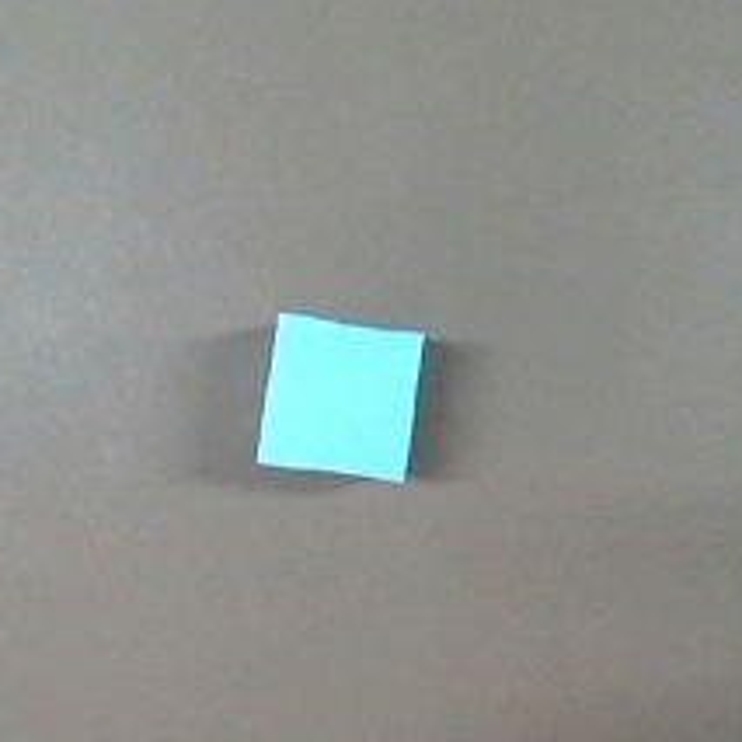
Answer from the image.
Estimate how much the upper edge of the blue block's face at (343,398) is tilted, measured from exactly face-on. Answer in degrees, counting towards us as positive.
1
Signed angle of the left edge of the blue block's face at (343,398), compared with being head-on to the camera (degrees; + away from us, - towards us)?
0
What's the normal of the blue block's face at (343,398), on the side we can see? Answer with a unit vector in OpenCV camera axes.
(0.01, -0.01, -1.00)
